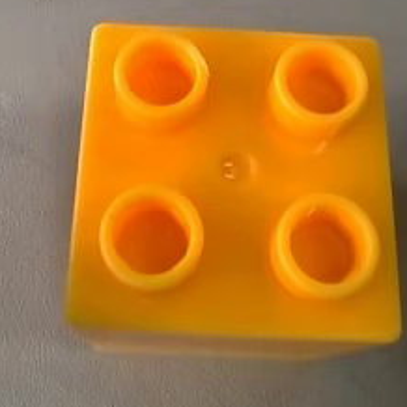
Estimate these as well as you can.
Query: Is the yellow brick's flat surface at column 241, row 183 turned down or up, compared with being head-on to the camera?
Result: up
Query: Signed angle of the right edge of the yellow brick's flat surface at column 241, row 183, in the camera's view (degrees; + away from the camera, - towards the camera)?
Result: 6
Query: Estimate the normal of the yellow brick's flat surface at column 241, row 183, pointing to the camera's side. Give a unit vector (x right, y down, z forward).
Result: x=0.05, y=-0.23, z=-0.97
